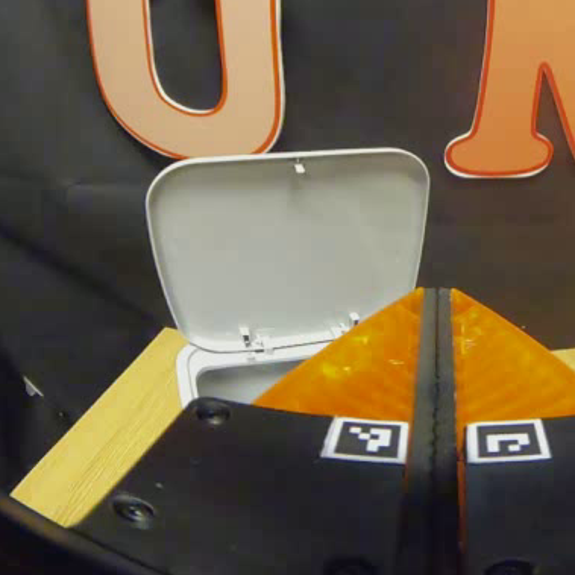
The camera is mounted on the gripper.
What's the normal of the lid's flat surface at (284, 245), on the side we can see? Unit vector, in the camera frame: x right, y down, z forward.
x=0.23, y=0.62, z=-0.75
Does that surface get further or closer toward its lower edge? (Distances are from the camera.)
Further
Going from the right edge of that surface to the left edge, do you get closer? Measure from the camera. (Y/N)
Y
